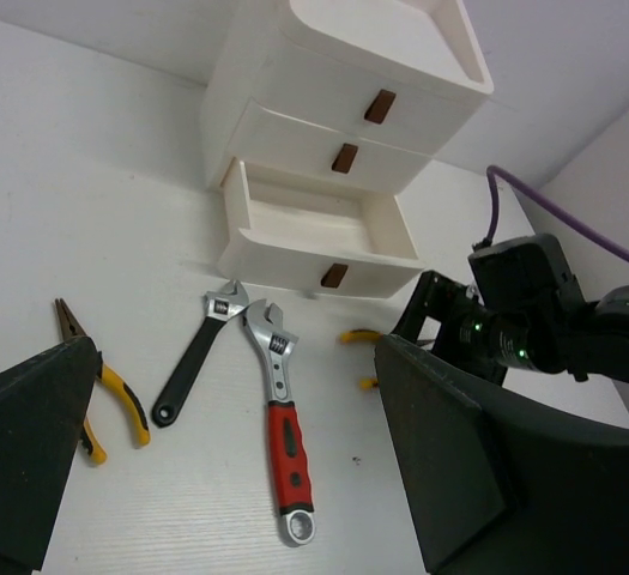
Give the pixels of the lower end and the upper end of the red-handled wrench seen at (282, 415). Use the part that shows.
(299, 544) and (266, 299)
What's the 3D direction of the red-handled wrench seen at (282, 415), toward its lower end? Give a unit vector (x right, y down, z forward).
x=0.17, y=0.83, z=-0.53
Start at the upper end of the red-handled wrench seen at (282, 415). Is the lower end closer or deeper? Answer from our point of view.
Closer.
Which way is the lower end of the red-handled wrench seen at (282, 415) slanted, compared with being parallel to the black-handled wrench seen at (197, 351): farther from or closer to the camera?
Farther.
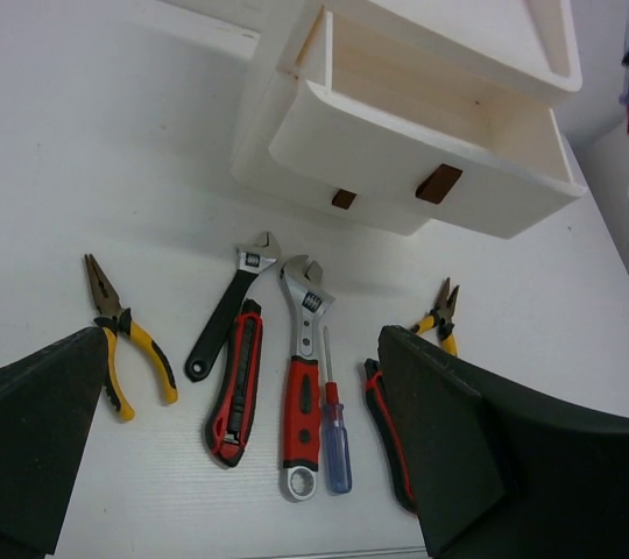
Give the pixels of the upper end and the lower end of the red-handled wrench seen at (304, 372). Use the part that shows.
(309, 255) and (298, 500)
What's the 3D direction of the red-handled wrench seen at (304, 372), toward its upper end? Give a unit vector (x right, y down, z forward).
x=0.03, y=-0.85, z=0.52
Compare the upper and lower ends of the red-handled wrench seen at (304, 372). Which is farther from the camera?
Upper.
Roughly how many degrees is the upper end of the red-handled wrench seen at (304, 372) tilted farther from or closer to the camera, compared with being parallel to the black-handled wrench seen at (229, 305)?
Closer by 5°.
